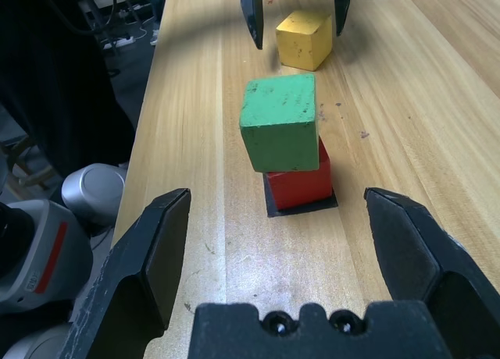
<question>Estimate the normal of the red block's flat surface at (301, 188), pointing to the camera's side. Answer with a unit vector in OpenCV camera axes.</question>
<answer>(0.14, 0.71, -0.69)</answer>
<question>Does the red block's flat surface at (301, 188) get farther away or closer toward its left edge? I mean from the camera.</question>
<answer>Closer</answer>
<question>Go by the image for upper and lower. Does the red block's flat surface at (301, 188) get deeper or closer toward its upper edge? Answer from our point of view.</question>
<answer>Closer</answer>
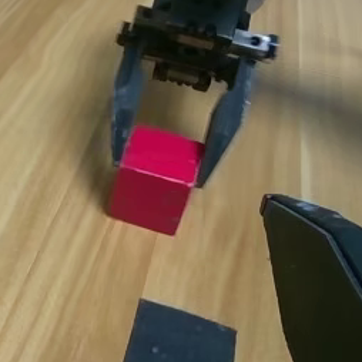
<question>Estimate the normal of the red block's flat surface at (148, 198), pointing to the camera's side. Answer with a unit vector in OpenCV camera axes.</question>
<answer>(-0.18, 0.57, -0.80)</answer>
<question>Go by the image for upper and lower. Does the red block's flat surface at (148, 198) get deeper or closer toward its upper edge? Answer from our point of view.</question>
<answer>Closer</answer>
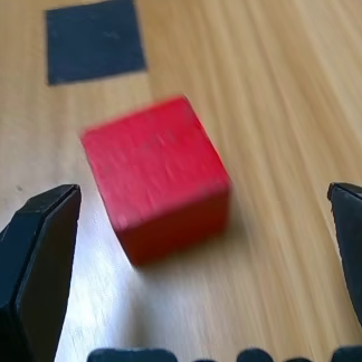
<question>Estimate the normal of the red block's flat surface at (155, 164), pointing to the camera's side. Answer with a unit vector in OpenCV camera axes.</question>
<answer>(-0.02, -0.47, -0.88)</answer>
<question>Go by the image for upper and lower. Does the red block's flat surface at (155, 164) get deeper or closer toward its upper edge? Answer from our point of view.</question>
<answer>Deeper</answer>
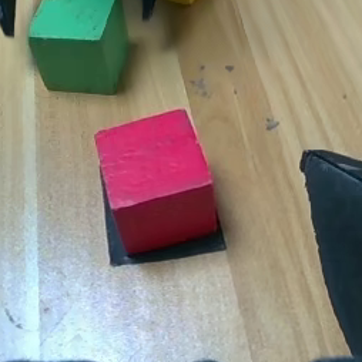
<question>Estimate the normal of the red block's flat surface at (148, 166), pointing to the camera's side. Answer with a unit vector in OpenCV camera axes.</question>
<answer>(-0.05, -0.52, -0.86)</answer>
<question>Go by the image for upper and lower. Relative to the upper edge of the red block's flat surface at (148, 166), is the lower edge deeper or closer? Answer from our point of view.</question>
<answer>Closer</answer>
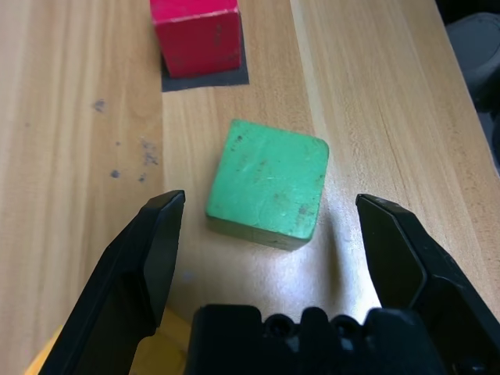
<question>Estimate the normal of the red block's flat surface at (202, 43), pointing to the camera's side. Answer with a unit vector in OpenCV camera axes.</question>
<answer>(0.19, 0.92, -0.33)</answer>
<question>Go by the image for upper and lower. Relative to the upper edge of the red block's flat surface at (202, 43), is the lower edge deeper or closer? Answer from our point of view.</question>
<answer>Deeper</answer>
